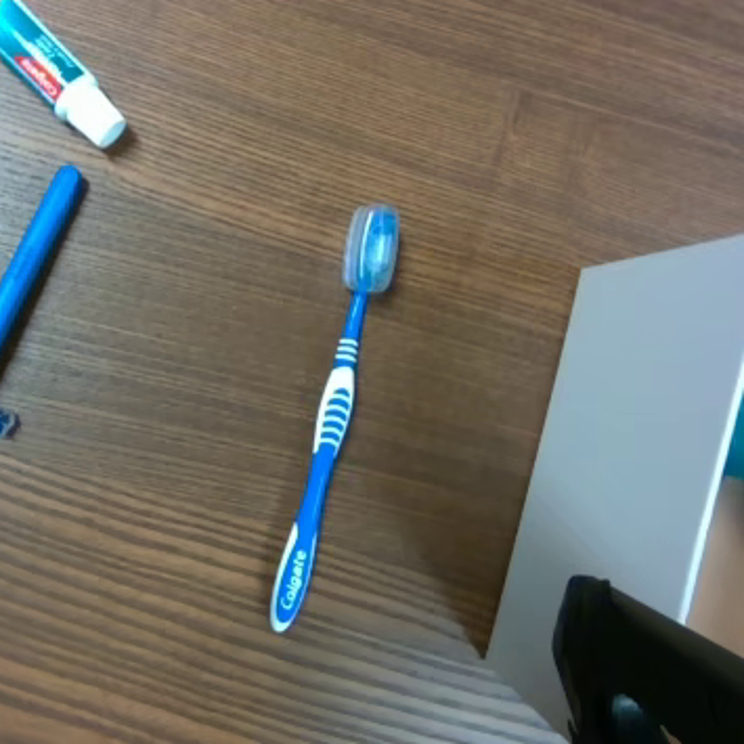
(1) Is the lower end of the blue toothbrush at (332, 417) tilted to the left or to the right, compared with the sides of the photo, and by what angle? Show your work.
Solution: Ends: lower (281, 632); upper (382, 205)
Result: 13 degrees left
